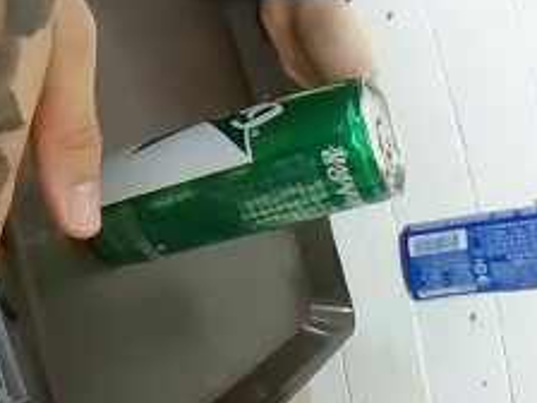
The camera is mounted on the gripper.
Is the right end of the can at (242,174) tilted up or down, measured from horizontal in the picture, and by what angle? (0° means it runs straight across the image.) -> 16° up
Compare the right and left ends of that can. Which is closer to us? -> the right end
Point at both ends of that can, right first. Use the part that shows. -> (395,132) and (91,221)
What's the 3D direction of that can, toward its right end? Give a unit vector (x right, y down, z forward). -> x=0.92, y=-0.26, z=-0.28
